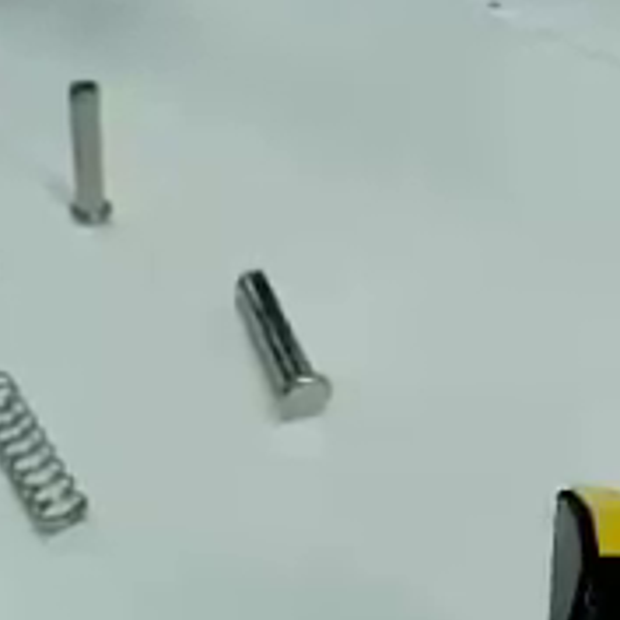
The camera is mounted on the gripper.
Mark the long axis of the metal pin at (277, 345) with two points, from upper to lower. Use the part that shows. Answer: (243, 274) and (311, 416)
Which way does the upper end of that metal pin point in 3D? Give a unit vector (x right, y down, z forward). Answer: (-0.39, -0.71, 0.59)
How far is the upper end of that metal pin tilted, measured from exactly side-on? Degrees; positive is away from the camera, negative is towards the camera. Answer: 35
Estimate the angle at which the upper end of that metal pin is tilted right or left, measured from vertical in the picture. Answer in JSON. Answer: {"direction": "left", "degrees": 26}
